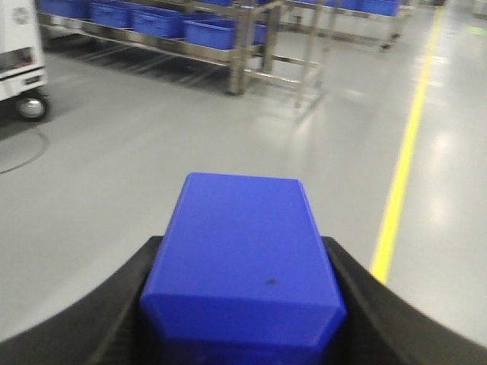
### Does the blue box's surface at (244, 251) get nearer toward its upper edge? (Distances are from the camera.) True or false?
False.

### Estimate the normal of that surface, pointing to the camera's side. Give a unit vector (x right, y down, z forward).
(0.08, -0.90, -0.43)

